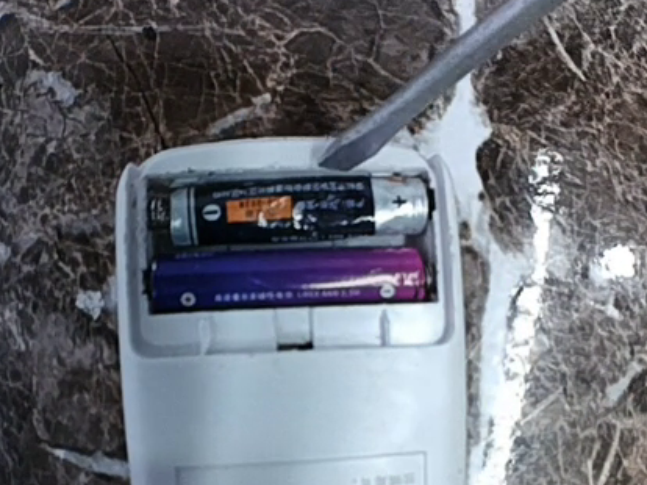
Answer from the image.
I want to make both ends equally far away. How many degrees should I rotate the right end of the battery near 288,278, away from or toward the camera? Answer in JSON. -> {"turn": "toward", "degrees": 4}
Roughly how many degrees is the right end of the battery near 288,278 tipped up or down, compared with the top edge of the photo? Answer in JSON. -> {"direction": "up", "degrees": 2}
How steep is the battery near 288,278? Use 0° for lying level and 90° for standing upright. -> 7°.
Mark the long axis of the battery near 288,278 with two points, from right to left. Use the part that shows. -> 427,274 and 148,285
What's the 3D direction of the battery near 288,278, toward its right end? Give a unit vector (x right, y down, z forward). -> x=0.99, y=-0.03, z=0.13
